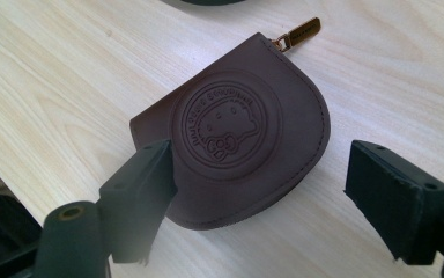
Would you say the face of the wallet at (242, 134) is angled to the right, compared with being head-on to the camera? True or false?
False
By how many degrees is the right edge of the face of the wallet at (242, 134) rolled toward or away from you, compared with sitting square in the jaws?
Toward by 13°
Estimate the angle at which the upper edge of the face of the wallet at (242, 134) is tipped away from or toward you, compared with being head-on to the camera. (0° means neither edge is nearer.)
Away by 11°
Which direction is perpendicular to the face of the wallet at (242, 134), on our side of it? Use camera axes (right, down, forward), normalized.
x=-0.27, y=-0.16, z=-0.95
